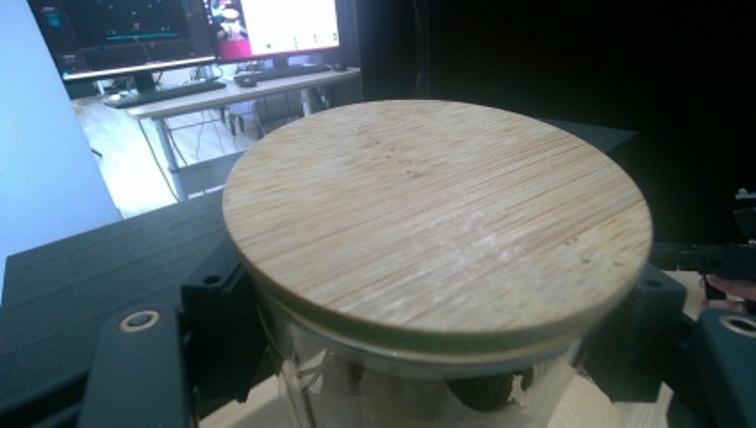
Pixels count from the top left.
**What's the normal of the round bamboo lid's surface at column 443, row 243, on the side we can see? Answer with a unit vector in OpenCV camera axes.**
[0.01, -0.78, -0.62]

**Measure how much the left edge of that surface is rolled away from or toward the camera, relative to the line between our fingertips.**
toward by 1°

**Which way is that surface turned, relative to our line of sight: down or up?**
up

